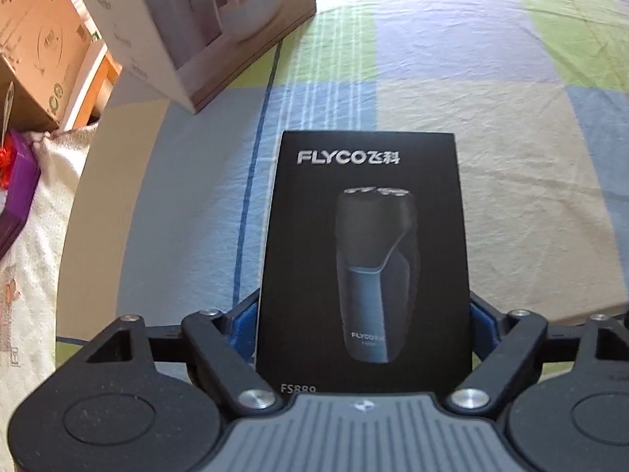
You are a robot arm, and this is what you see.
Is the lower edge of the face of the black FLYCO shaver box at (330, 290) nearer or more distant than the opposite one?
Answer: Nearer
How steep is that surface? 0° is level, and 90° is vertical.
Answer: 3 degrees
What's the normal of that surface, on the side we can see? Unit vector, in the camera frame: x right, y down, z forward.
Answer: [-0.13, -0.31, -0.94]
